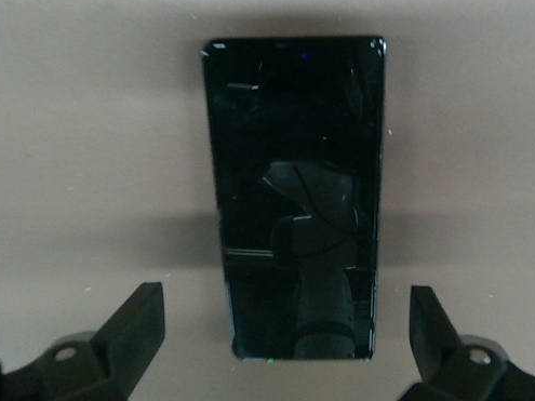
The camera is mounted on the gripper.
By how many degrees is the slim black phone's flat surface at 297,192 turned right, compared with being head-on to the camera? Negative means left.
-3

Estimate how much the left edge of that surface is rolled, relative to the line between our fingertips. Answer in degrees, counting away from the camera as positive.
1

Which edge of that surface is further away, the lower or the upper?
lower

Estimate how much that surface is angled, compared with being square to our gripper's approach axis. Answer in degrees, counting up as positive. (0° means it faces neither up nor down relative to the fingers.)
-12

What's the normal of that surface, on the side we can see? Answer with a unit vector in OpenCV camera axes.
x=-0.11, y=0.45, z=-0.89

